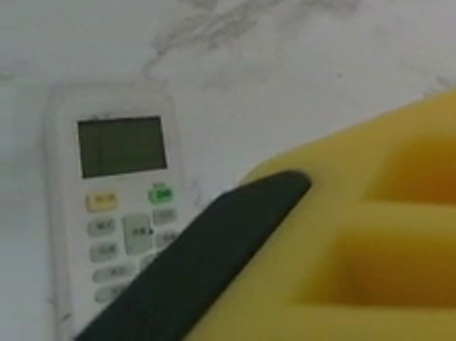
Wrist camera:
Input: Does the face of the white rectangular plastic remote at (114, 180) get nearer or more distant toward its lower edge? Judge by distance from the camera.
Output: nearer
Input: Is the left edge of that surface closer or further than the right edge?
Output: closer
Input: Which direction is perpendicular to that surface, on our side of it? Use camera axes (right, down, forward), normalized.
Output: [0.50, -0.37, -0.78]
